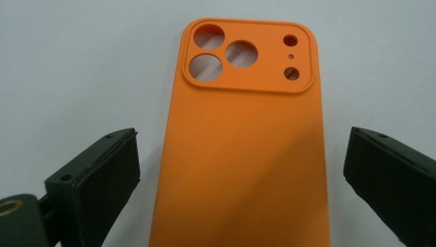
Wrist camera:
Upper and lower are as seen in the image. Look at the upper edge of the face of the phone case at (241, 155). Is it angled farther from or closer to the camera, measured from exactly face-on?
Farther

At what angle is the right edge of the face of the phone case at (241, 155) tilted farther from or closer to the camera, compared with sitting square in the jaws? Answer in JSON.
{"direction": "closer", "degrees": 1}

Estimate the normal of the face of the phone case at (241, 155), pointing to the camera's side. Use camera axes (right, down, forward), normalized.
x=-0.01, y=-0.29, z=-0.96

